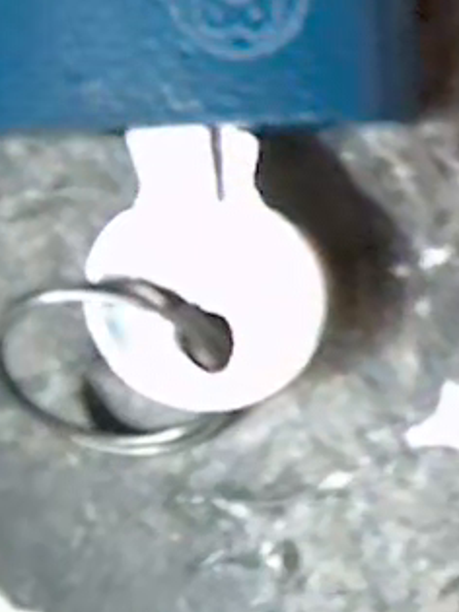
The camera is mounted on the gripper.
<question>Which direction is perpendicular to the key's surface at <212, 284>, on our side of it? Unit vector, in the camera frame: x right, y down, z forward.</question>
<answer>[-0.48, 0.09, -0.87]</answer>
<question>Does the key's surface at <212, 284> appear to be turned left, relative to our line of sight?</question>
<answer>Yep</answer>
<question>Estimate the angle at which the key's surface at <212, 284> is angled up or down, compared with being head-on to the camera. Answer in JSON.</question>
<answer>{"direction": "down", "degrees": 5}</answer>
